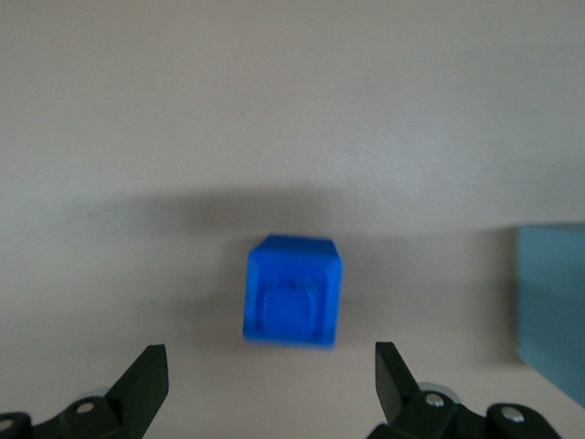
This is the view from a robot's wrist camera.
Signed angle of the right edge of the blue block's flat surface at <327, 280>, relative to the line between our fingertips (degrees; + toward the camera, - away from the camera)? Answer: 2
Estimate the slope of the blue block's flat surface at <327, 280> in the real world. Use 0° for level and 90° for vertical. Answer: 6°
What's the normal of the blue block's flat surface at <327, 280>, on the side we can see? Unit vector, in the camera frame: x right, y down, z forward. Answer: x=-0.06, y=-0.05, z=-1.00
